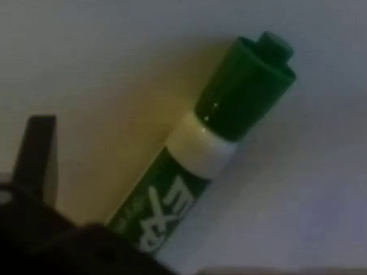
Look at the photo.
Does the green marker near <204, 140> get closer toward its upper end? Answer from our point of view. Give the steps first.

Ends: upper <281, 39>; lower <125, 241>
Axis, lower to upper (right, down, forward): x=0.55, y=-0.73, z=-0.39
Result: Yes.

